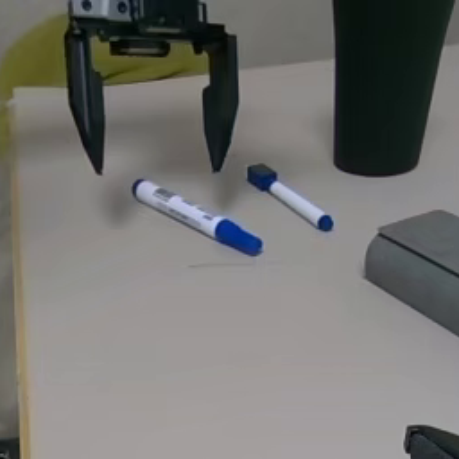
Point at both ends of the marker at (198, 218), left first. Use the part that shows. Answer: (133, 185) and (261, 250)
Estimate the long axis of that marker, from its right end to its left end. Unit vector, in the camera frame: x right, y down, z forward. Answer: (-0.62, -0.31, 0.72)
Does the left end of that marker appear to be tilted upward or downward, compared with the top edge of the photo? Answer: Up.
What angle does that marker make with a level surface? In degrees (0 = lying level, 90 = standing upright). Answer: 0 degrees.
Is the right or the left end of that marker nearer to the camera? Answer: Right.
